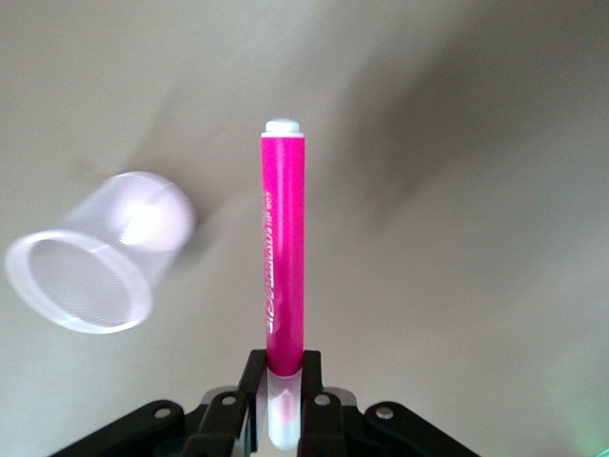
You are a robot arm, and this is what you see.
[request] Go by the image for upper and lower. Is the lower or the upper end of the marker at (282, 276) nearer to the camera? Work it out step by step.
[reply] Ends: lower (285, 449); upper (280, 119)
Axis, upper to lower (right, down, forward): (0.00, 0.97, 0.25)
Result: The upper end.
